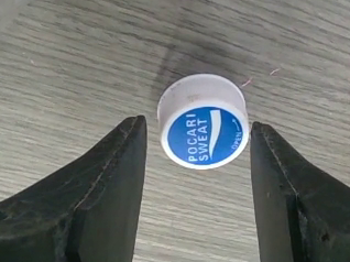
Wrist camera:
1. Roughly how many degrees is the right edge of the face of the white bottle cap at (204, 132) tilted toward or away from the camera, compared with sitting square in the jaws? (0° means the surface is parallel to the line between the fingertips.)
7° away.
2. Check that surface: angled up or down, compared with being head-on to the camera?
Down.
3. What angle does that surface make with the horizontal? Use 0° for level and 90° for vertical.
6°.
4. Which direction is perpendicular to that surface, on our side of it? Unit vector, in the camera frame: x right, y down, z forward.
[0.06, 0.54, -0.84]
